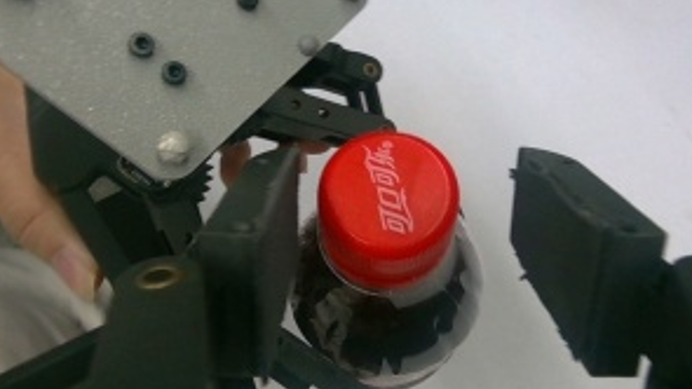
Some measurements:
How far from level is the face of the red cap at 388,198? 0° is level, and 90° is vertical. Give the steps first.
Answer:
Normal (right, down, forward): [-0.01, -0.31, -0.95]
Up: [-0.07, -0.38, -0.92]
Result: 6 degrees
